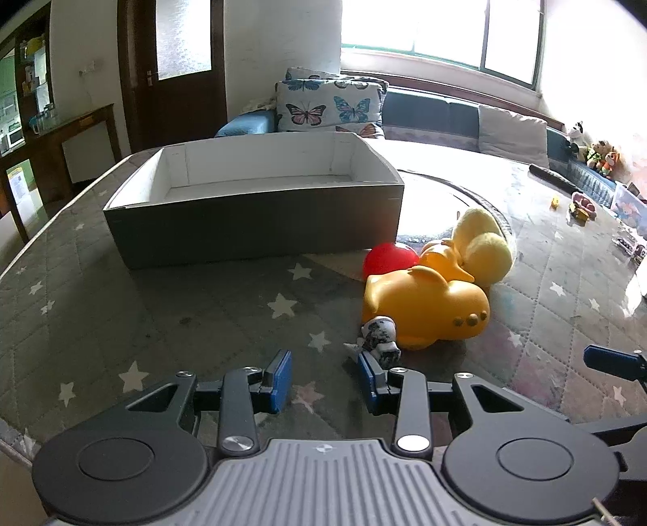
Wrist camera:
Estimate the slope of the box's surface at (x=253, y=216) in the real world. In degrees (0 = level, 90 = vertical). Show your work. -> Normal (right, down, forward): (0.17, 0.65, -0.74)
Up: (0.03, -0.79, -0.62)
Result: 87 deg.
